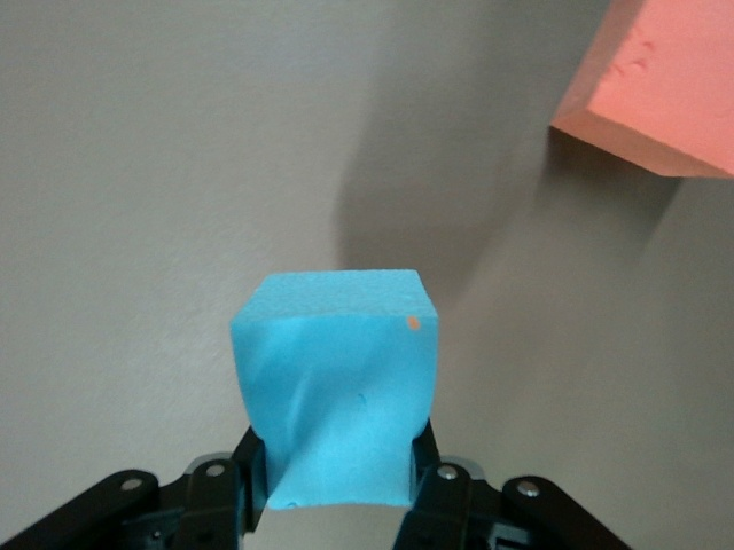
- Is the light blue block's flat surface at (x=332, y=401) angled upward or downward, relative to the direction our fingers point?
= down
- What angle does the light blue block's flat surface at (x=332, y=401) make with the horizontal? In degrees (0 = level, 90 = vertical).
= 2 deg
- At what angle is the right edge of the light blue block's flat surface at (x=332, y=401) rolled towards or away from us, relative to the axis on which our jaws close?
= 2 deg away
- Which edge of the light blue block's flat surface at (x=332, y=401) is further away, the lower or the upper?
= lower
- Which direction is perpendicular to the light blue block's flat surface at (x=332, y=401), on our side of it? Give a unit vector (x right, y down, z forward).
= (0.03, 0.27, -0.96)
